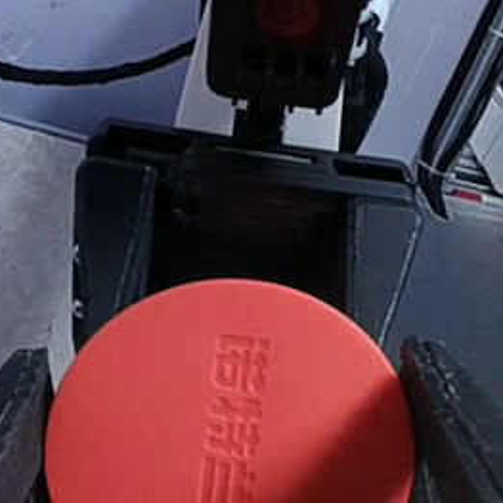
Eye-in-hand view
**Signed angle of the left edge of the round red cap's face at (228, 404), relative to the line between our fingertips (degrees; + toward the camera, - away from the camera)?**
1

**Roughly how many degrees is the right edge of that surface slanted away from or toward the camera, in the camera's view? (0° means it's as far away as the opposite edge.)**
1° away

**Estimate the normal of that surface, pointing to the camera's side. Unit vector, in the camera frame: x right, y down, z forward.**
(0.05, -0.21, -0.98)

